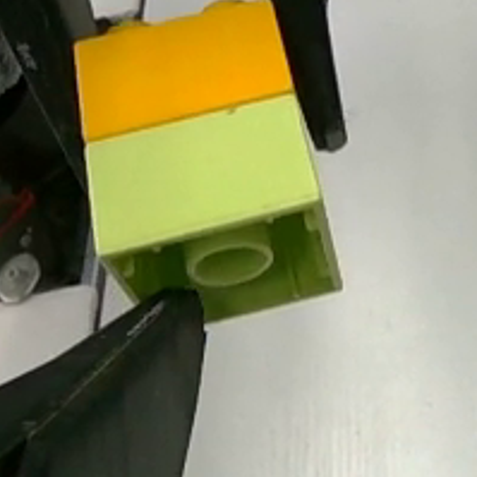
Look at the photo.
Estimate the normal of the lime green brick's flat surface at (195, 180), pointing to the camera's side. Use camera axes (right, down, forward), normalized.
(-0.18, -0.43, -0.88)

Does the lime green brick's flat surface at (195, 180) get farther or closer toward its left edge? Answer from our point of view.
farther

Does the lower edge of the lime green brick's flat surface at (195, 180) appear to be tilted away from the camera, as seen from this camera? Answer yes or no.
no

